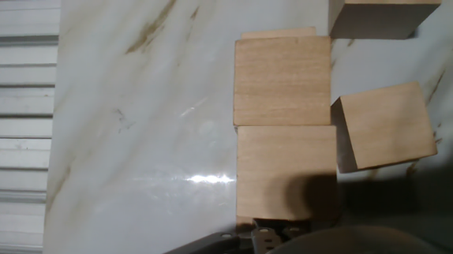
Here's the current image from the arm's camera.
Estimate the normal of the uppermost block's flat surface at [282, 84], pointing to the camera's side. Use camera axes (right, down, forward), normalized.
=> [-0.07, -0.12, -0.99]
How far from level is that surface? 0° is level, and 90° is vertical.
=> 3 degrees
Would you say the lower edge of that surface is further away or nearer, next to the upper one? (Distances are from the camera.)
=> nearer
